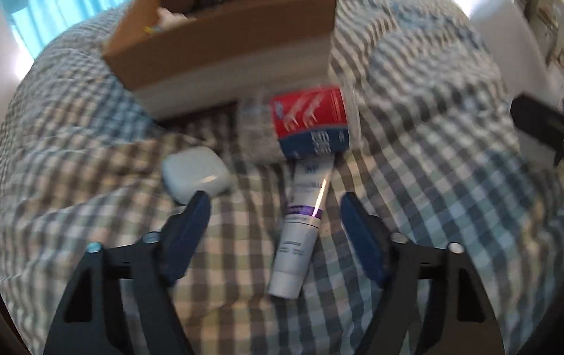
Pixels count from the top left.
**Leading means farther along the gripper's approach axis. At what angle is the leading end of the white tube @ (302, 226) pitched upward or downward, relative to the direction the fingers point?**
34° up

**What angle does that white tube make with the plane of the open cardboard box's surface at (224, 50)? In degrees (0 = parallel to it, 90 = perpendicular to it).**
60°

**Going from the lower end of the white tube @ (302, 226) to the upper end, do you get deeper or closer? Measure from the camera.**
deeper

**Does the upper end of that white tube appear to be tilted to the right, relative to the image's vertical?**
yes

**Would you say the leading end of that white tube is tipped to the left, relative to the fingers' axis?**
no

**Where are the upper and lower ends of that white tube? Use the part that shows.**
(317, 152) and (282, 298)

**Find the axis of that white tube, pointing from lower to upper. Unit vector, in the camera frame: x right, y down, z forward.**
[0.25, -0.83, 0.50]

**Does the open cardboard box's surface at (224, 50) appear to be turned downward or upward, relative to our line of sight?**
down

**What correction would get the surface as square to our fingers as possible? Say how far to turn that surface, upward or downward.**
turn it 41° up

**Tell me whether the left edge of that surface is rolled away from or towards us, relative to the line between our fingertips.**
towards

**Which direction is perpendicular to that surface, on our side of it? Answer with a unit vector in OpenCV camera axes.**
[0.24, 0.90, -0.37]

